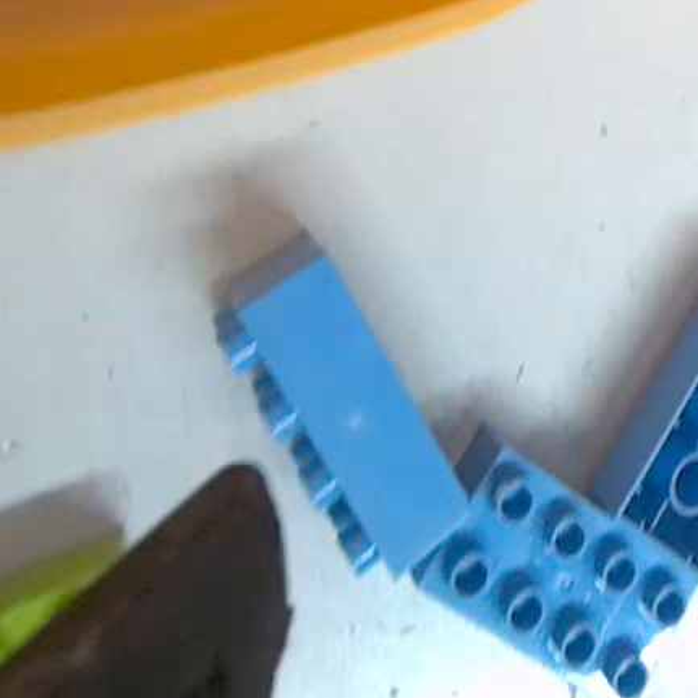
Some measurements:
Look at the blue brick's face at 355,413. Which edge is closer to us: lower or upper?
the upper edge

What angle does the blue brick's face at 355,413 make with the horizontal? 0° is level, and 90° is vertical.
1°

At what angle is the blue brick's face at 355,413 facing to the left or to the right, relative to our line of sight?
9° to the right

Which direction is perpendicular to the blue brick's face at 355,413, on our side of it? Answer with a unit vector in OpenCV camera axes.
x=0.14, y=0.21, z=-0.97

